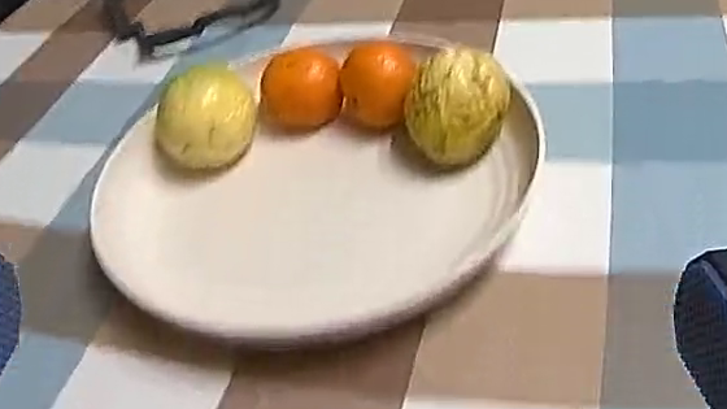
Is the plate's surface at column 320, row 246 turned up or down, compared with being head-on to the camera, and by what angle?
up by 46 degrees
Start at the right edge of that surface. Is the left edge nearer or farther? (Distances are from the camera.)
farther
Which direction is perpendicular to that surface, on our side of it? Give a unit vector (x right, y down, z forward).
[-0.18, -0.74, -0.65]
